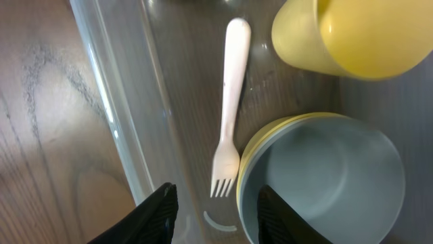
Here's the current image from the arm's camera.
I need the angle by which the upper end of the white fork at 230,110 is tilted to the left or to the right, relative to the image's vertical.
To the right by 5°
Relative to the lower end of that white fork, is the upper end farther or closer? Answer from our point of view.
Closer
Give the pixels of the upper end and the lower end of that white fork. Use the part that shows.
239,18 and 222,198
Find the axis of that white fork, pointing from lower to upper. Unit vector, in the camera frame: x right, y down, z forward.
x=0.08, y=-0.98, z=-0.18
